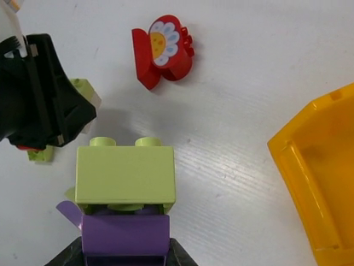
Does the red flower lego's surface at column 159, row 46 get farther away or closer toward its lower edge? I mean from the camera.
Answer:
closer
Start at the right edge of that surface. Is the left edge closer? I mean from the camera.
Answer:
no
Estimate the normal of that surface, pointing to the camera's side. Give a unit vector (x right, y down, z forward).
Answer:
[-0.34, -0.30, -0.89]
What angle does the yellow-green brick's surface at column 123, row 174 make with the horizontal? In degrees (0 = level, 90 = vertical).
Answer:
32 degrees
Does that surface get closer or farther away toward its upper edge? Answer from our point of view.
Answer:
farther away
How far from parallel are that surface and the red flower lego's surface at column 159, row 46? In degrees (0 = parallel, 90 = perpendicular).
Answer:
31 degrees
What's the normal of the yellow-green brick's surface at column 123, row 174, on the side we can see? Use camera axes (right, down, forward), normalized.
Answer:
[0.18, -0.42, -0.89]
